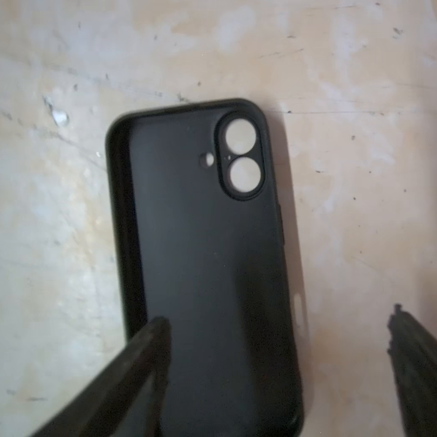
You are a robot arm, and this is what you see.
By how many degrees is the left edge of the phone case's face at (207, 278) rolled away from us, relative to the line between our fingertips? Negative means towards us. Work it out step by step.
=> Normal (right, down, forward): (-0.14, 0.09, -0.99)
Line between the fingertips: (0.98, 0.01, -0.20)
Result: -4
